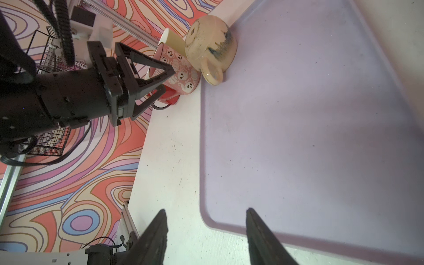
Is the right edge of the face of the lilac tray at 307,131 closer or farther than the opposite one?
Closer
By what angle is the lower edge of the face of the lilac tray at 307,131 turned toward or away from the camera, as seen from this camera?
15 deg toward
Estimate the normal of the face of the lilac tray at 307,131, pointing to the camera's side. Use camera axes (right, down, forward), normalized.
(-0.74, -0.25, -0.63)
